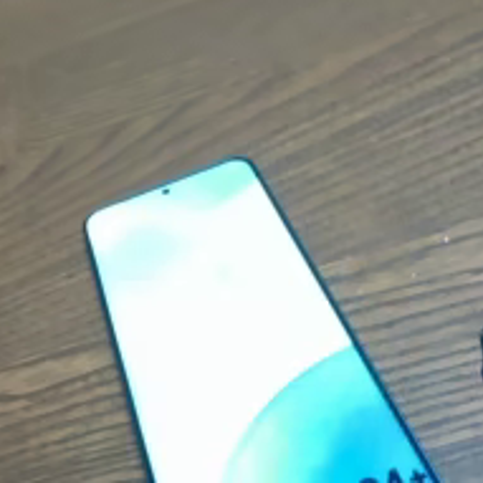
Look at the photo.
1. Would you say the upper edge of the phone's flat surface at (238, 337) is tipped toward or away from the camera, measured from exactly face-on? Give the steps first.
Normal (right, down, forward): x=-0.21, y=-0.67, z=-0.72
Result: away
